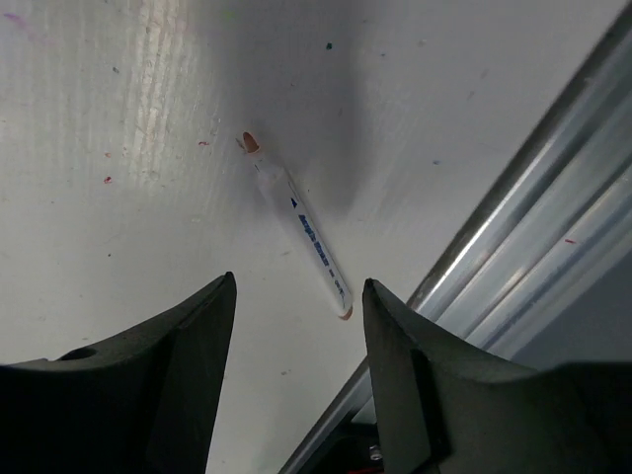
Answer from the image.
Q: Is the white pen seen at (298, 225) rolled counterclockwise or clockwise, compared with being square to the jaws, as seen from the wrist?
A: CCW
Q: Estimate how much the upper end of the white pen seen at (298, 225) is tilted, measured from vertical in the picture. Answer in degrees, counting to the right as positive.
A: -30
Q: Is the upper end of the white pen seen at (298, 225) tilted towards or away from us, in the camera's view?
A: towards
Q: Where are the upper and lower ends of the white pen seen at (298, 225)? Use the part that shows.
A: (244, 132) and (352, 316)
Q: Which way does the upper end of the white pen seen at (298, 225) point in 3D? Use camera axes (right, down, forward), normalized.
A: [-0.39, -0.69, -0.61]
